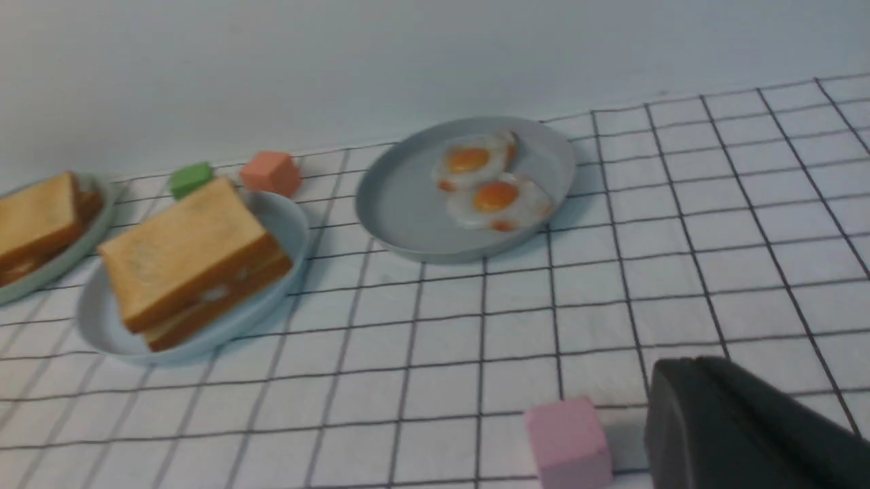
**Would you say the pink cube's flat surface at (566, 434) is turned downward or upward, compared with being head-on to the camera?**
upward

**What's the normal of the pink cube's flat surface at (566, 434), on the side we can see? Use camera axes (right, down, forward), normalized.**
x=-0.20, y=-0.75, z=-0.63

